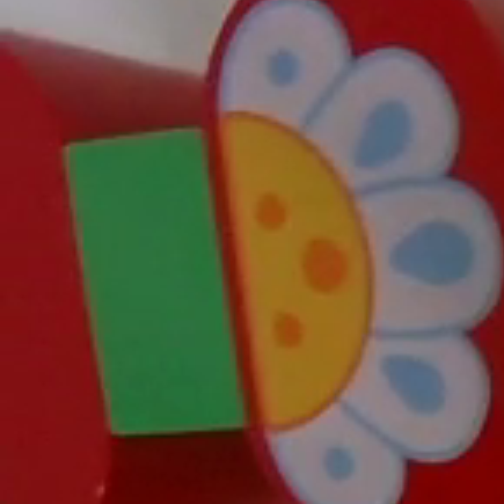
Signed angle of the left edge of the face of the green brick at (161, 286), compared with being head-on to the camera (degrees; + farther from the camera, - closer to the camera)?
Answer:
49
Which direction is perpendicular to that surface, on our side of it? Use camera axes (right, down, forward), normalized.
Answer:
[-0.72, -0.02, -0.69]
